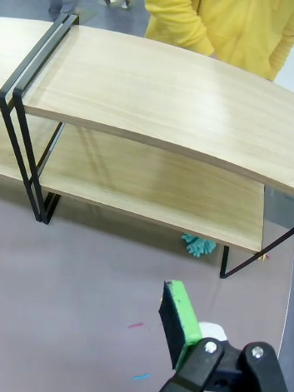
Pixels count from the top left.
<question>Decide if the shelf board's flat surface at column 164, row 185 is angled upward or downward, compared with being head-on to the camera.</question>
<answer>up</answer>
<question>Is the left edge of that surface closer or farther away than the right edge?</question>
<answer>closer</answer>
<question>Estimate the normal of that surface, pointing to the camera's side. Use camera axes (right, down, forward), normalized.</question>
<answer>(0.20, -0.47, -0.86)</answer>
